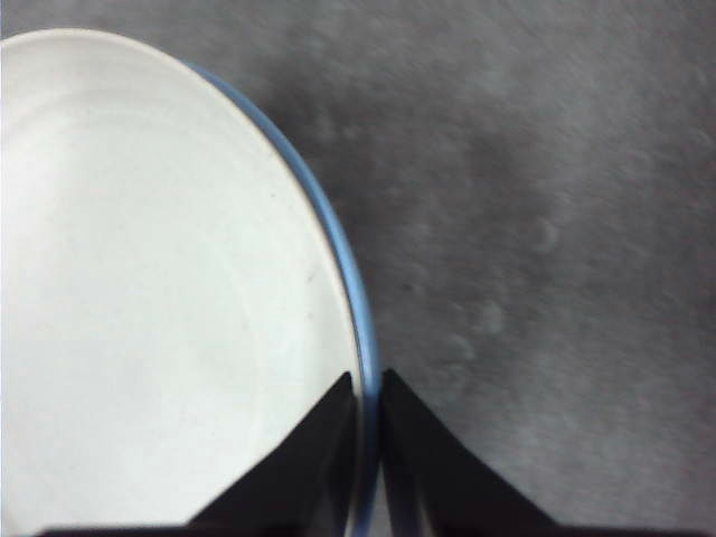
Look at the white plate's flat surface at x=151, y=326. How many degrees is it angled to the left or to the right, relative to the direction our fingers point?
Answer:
21 deg left
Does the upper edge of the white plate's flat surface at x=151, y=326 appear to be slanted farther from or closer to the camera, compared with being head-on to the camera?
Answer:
closer
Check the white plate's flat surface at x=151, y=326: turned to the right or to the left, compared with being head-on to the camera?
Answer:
left
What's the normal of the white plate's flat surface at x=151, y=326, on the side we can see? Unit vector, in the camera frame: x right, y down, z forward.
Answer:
(-0.35, 0.08, -0.93)
